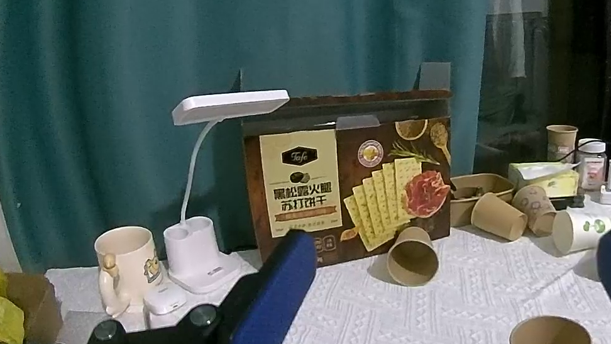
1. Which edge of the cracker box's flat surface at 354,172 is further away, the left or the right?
right
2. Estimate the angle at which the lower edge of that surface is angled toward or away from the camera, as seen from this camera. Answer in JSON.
{"direction": "away", "degrees": 15}
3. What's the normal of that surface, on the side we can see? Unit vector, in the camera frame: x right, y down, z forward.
(0.21, 0.25, -0.95)
